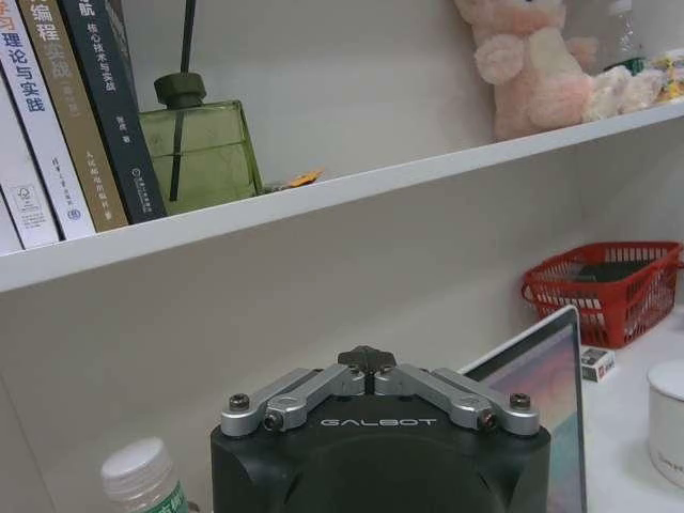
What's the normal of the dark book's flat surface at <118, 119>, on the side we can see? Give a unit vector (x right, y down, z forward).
[0.52, 0.02, -0.86]

